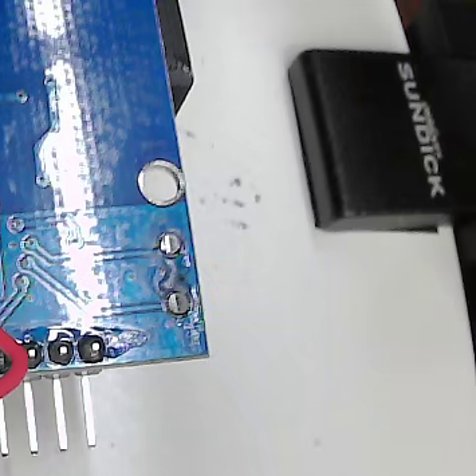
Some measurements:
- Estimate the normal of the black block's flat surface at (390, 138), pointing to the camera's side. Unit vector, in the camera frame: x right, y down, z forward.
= [0.28, -0.29, -0.91]
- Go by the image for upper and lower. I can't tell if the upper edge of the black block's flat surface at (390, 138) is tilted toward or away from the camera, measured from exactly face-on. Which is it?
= Away from the camera.
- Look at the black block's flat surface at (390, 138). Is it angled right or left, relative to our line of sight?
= Right.
